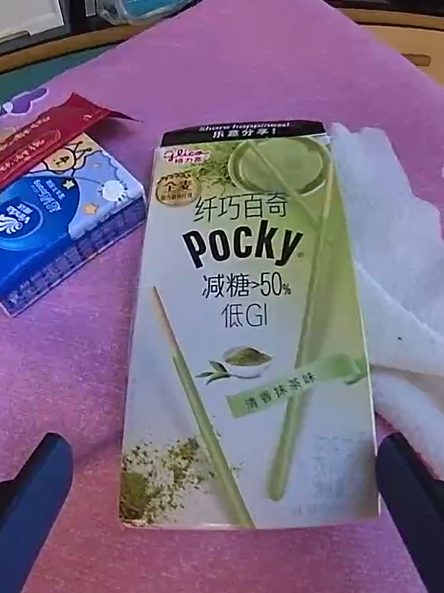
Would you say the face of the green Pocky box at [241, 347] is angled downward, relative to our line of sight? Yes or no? no
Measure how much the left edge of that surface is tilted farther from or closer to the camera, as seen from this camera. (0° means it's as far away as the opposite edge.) 5 deg farther
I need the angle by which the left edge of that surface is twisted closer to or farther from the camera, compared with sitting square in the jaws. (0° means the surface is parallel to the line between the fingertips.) 7 deg farther
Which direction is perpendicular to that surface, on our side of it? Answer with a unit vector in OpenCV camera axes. [-0.12, -0.50, -0.86]
